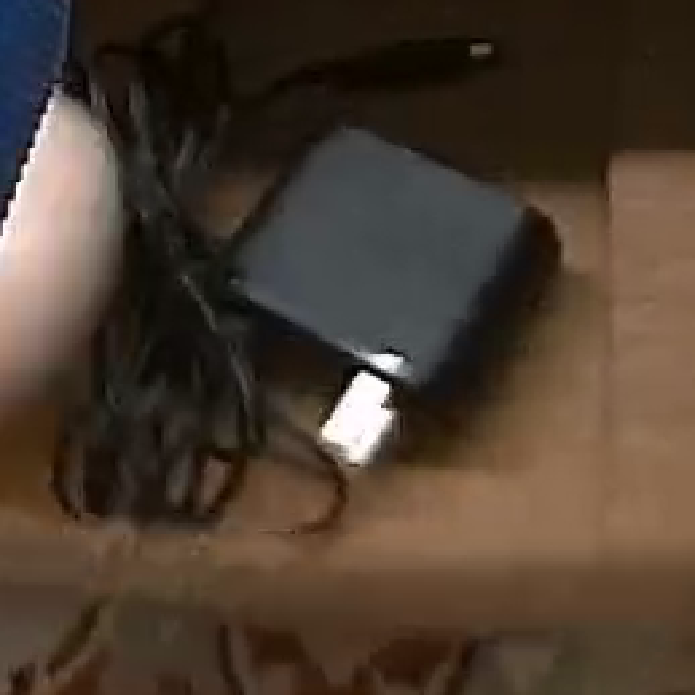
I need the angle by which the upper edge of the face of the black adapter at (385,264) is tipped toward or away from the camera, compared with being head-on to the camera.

19° away

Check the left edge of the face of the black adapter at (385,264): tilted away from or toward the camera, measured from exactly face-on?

Away

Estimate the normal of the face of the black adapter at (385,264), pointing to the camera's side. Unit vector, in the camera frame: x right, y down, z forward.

[-0.24, -0.27, -0.93]

